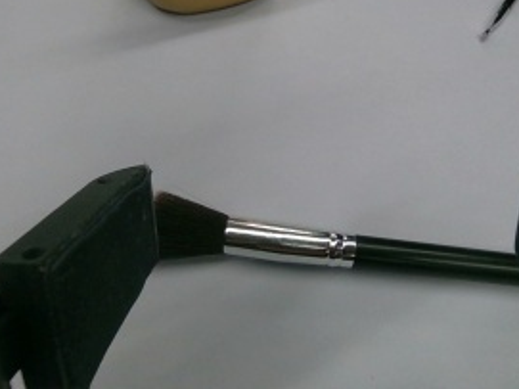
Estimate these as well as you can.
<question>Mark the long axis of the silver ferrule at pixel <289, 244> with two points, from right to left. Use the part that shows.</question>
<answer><355, 253> and <224, 236></answer>
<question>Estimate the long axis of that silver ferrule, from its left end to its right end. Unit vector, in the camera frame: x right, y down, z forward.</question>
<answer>x=0.99, y=0.13, z=-0.08</answer>
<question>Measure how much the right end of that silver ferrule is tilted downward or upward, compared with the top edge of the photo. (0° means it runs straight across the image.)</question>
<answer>Down by 8°.</answer>
